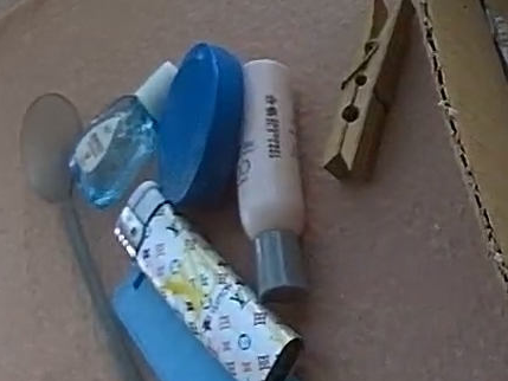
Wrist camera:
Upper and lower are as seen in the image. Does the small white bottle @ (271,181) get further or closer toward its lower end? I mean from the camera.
Closer

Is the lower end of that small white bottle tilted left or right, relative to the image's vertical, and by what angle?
Right by 3°

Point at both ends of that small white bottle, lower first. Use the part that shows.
(283,303) and (268,59)

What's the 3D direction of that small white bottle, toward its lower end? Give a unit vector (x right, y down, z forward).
[0.03, 0.94, -0.35]

